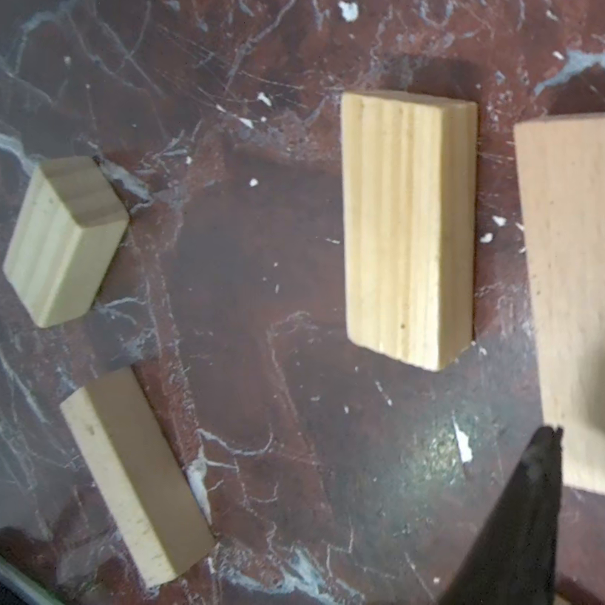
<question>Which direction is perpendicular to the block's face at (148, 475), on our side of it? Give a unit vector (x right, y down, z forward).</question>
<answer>x=0.44, y=-0.31, z=-0.84</answer>
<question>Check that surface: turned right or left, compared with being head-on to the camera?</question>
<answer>right</answer>
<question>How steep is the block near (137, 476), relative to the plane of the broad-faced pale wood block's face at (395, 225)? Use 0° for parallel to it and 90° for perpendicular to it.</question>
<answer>0°</answer>
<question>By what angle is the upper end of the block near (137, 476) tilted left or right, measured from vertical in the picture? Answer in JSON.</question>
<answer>{"direction": "left", "degrees": 27}</answer>
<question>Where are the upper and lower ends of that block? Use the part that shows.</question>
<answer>(89, 383) and (185, 570)</answer>
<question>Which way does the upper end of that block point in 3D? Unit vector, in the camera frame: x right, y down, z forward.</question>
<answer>x=-0.46, y=-0.88, z=0.08</answer>
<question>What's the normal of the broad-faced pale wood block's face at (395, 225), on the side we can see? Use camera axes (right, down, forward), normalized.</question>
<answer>x=-0.76, y=0.34, z=-0.55</answer>
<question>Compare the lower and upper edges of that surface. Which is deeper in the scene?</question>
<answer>lower</answer>
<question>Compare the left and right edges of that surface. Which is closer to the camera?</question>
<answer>right</answer>
